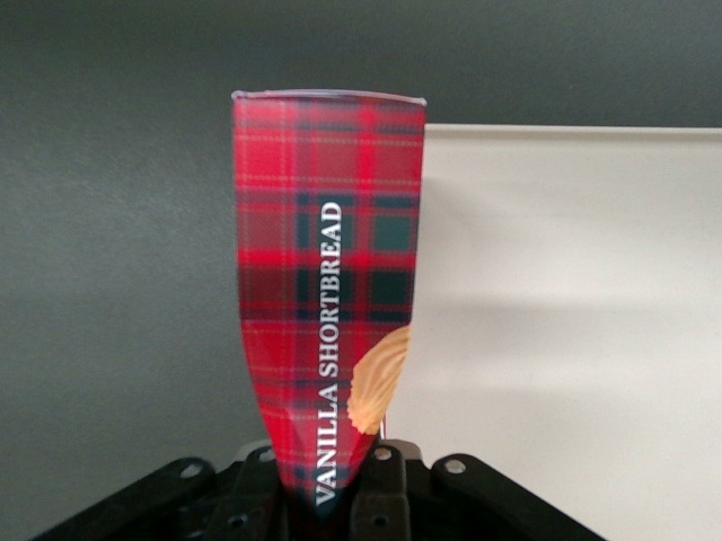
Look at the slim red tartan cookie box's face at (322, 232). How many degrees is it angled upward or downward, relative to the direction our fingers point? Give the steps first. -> Normal (right, down, forward): x=0.06, y=0.19, z=-0.98
Fingers: x=0.00, y=-0.15, z=0.99
Result: downward by 2°
